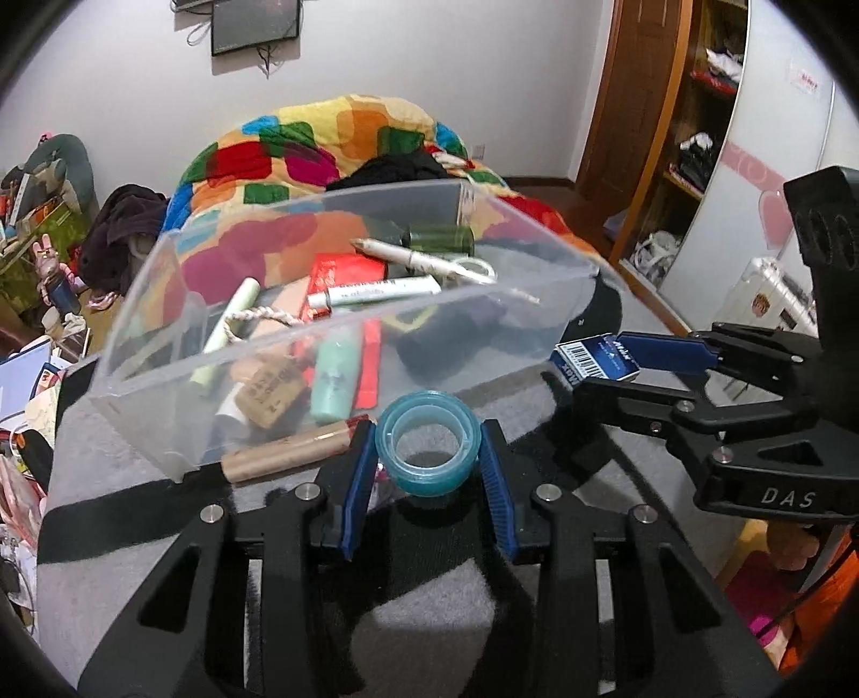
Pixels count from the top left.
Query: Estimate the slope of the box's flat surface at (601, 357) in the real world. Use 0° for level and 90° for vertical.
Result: 10°
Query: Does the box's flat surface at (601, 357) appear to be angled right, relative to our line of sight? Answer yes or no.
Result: yes
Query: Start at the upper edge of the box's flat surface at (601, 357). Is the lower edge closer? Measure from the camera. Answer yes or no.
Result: yes
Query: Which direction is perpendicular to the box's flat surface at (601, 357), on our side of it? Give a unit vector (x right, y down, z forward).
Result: [0.22, -0.66, -0.72]
